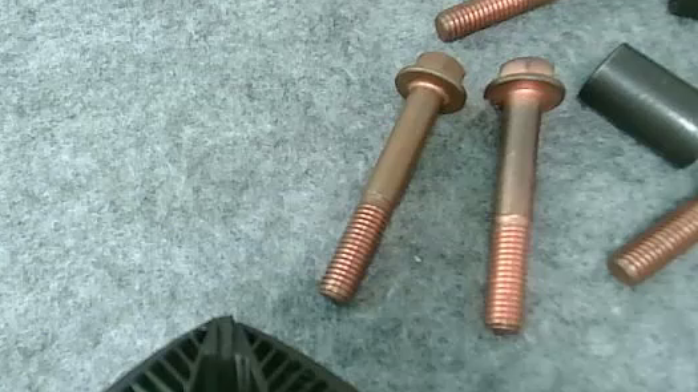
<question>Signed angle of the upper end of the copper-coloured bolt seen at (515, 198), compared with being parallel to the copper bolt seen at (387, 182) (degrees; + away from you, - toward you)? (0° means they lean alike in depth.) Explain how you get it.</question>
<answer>Ends: upper (529, 57); lower (503, 333)
Axis, lower to upper (right, down, forward): [0.15, -0.93, 0.32]
Other ends: upper (448, 56); lower (331, 299)
Other axis, lower to upper: [0.41, -0.84, 0.34]
Result: -5</answer>
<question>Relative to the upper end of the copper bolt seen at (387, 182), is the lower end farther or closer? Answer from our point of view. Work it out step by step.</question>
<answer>Ends: lower (331, 299); upper (448, 56)
Axis, upper to lower (right, down, forward): [-0.41, 0.84, -0.34]
Result: closer</answer>
